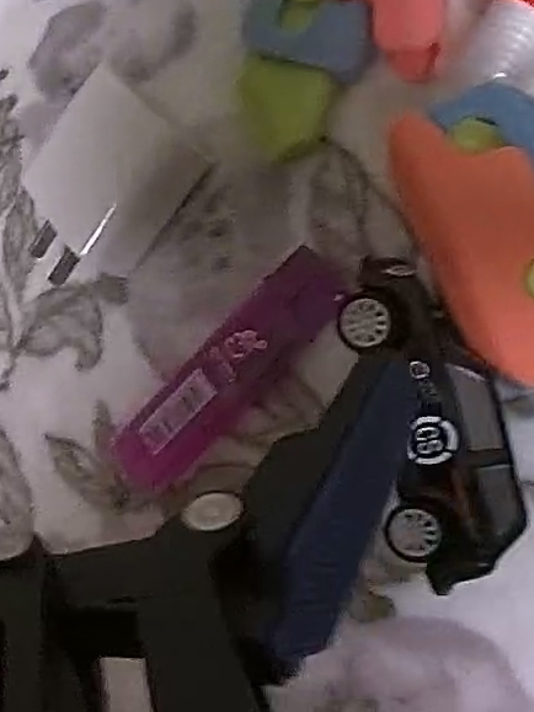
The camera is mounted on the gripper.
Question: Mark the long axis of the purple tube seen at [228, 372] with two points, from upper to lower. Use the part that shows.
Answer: [332, 263] and [129, 482]

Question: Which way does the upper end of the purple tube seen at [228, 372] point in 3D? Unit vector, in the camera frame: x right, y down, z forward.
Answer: x=0.68, y=-0.69, z=-0.24

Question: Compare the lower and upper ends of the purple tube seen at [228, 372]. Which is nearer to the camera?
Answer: The upper end

